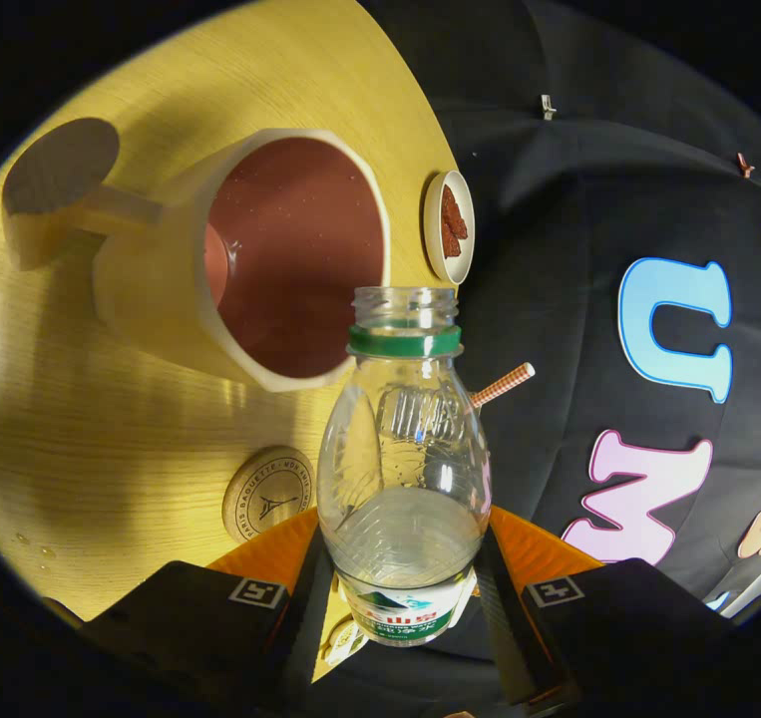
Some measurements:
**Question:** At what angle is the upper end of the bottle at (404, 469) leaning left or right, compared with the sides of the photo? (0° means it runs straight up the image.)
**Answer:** right by 1 deg

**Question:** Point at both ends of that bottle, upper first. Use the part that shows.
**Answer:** (406, 287) and (402, 646)

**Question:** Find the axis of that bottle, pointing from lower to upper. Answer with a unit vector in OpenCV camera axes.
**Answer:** x=0.01, y=-1.00, z=0.04

